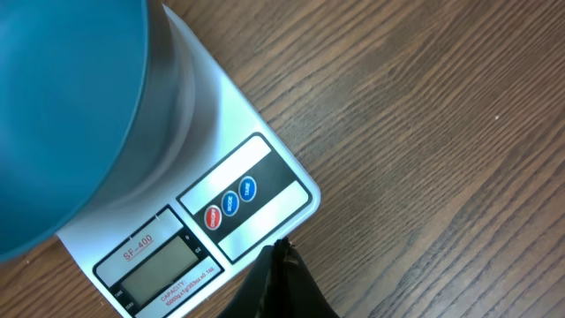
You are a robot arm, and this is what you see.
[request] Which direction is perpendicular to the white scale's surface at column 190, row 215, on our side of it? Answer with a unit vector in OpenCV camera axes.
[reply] (-0.02, 0.05, -1.00)
